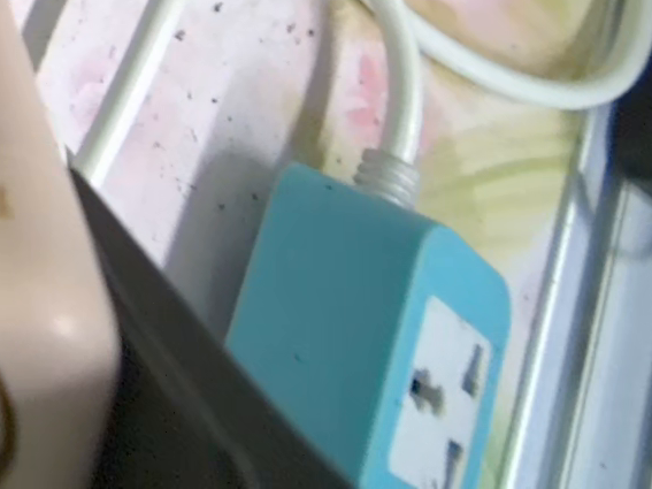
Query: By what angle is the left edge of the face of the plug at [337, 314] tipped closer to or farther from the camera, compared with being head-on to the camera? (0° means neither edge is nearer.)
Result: Farther from the camera by 19 degrees
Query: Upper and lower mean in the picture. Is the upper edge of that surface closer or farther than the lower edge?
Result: Farther
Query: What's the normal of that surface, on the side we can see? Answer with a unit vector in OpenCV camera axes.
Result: [-0.32, -0.30, -0.90]
